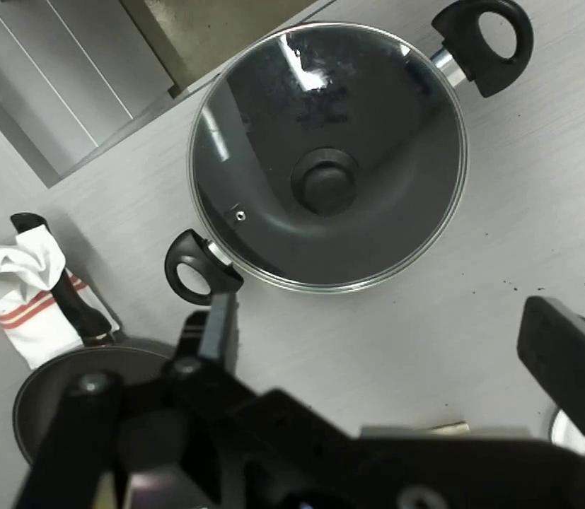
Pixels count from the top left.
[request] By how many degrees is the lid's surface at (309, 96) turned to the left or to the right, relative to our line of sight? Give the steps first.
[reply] Normal (right, down, forward): x=-0.10, y=0.55, z=-0.83
Result: 4° left
